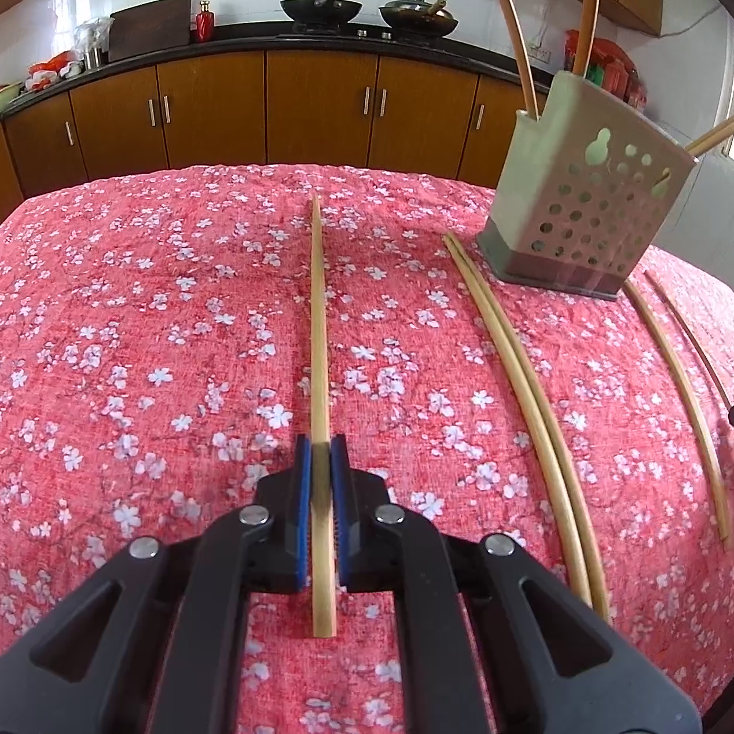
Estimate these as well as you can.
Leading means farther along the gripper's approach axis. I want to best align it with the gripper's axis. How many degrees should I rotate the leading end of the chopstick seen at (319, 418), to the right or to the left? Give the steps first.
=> Ends: upper (316, 196); lower (323, 638)
Axis, lower to upper (right, down, forward): (-0.09, -0.79, 0.60)
Fingers: (-0.14, -0.28, 0.95)
Result: turn it 1 deg right
